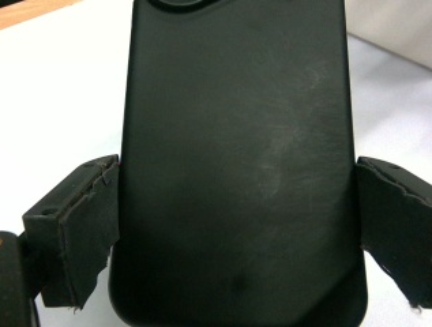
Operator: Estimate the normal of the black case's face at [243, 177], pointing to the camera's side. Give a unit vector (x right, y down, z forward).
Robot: (0.07, -0.15, -0.99)
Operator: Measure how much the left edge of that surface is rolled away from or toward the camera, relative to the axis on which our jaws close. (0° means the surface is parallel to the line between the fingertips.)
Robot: Toward the camera by 3 degrees.
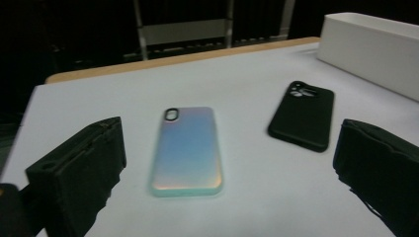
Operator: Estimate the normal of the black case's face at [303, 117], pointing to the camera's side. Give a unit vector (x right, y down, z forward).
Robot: (0.02, -0.80, -0.61)
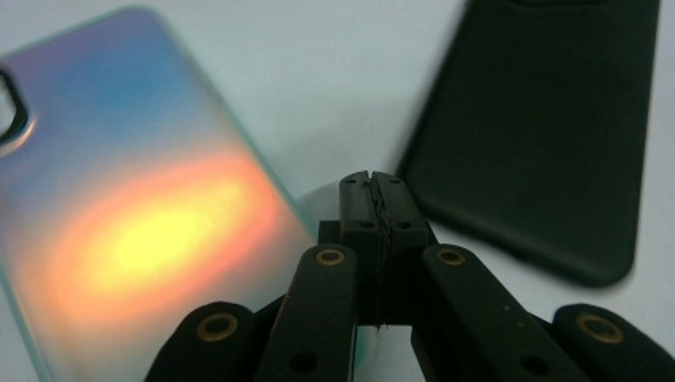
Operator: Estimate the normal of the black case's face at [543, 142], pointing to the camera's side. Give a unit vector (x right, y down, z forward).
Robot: (0.08, -0.36, -0.93)
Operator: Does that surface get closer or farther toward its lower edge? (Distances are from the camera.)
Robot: Closer.
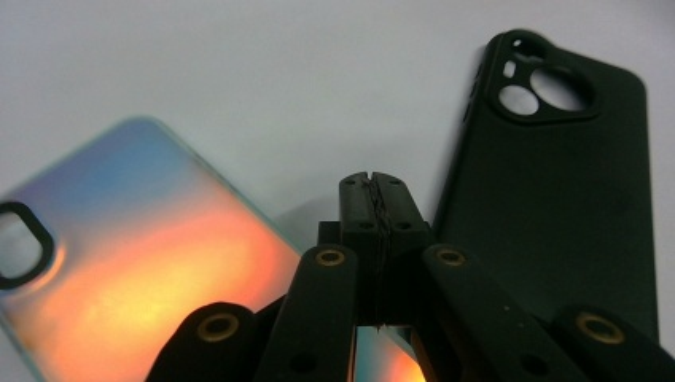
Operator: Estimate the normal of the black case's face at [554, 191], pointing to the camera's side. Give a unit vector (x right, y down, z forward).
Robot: (0.08, -0.46, -0.88)
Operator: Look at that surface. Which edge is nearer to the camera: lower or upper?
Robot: The lower edge.
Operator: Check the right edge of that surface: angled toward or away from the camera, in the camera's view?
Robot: Away from the camera.
